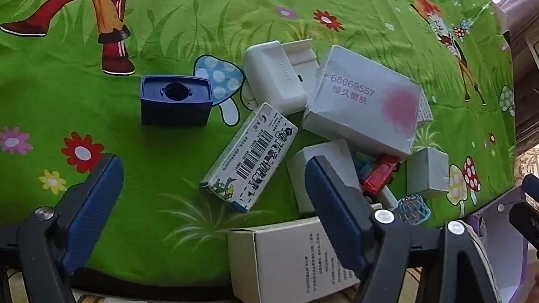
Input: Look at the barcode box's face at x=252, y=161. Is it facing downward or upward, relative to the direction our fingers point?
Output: Upward.
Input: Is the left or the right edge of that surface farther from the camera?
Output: The right edge.
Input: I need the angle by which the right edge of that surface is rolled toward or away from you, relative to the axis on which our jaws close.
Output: Away from me by 13°.
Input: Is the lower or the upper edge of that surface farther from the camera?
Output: The upper edge.
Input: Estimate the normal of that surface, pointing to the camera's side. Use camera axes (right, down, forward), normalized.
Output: [0.42, -0.19, -0.89]
